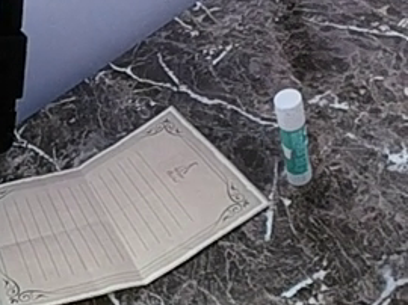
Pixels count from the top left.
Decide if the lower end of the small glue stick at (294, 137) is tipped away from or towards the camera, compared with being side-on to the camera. away from the camera
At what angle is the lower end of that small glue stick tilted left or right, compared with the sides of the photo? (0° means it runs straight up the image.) right by 9 degrees
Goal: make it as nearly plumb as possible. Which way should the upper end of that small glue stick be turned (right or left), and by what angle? 0 degrees
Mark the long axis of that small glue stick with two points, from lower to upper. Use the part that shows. (300, 185) and (285, 89)
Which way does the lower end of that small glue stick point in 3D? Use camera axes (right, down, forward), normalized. x=0.23, y=0.72, z=0.65
